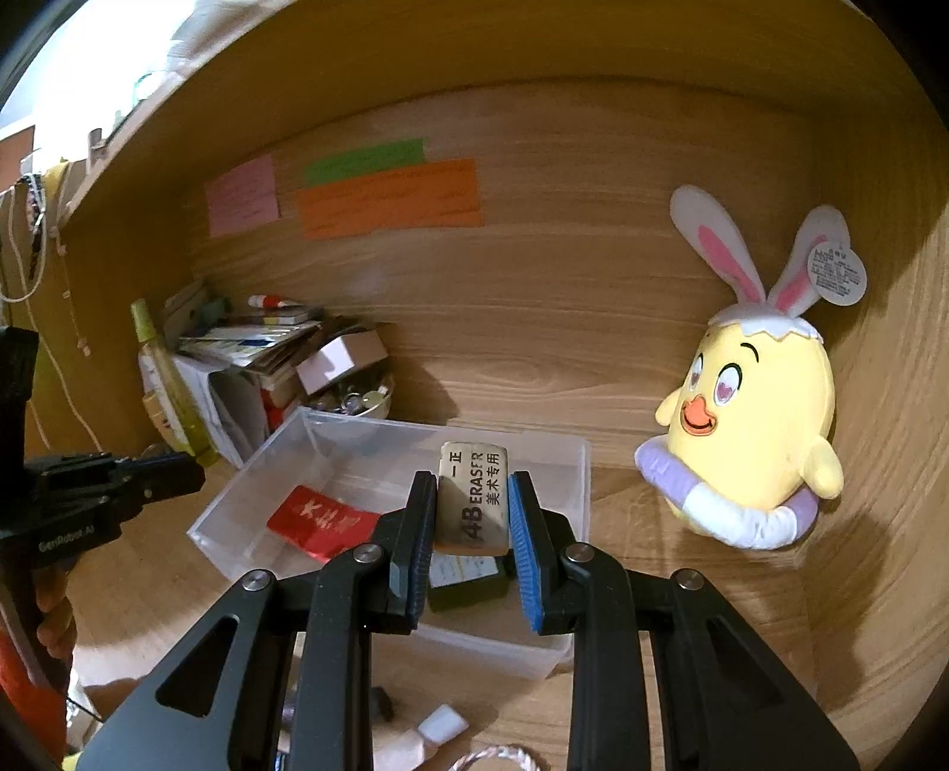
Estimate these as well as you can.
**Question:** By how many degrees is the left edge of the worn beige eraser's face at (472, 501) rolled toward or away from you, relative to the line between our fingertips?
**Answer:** 7 degrees toward

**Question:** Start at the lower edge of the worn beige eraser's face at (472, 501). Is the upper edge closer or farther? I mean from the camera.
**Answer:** farther

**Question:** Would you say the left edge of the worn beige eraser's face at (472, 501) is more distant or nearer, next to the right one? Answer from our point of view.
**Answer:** nearer

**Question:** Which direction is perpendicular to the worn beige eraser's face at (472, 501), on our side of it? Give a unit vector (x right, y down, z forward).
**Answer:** x=0.13, y=-0.66, z=-0.74

